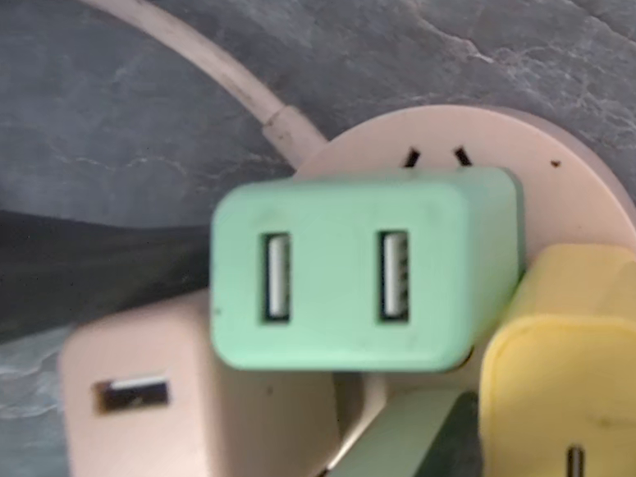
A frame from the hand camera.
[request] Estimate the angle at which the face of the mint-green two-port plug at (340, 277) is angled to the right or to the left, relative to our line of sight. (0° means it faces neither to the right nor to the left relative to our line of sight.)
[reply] left by 24 degrees
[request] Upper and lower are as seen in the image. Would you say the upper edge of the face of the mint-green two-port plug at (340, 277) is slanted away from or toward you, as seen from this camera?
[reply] toward
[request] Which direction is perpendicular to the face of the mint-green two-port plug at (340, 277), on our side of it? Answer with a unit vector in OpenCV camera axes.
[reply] (-0.44, 0.09, -0.89)
